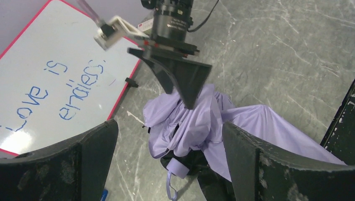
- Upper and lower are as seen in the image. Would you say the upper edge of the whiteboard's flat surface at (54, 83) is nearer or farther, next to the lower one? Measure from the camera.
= Farther.
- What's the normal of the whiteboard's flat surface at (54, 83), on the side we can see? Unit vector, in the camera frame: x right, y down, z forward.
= (0.40, -0.19, -0.90)
